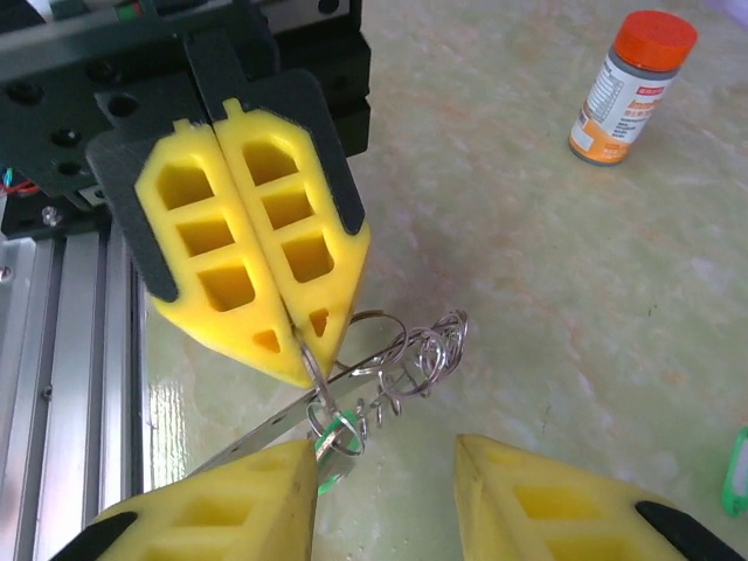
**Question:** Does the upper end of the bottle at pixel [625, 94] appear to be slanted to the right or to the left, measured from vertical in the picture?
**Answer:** to the right

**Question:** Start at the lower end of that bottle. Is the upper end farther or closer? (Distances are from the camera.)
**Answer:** closer

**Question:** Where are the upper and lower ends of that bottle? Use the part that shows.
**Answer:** [668, 14] and [588, 162]

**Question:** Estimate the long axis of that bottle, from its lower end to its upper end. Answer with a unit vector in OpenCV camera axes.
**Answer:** x=0.05, y=-0.59, z=-0.80

